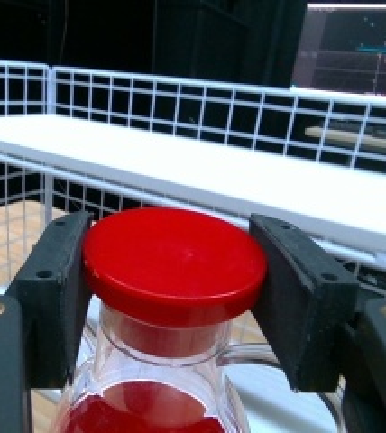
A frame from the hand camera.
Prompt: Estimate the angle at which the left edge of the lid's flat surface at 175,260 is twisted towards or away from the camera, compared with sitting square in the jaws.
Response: 4° towards

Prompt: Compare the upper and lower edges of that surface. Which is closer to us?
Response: Lower

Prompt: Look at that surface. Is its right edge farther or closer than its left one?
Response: Farther

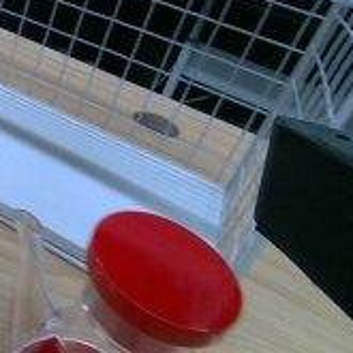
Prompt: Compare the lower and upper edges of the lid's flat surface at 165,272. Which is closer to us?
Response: Lower

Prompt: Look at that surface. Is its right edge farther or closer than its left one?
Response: Farther

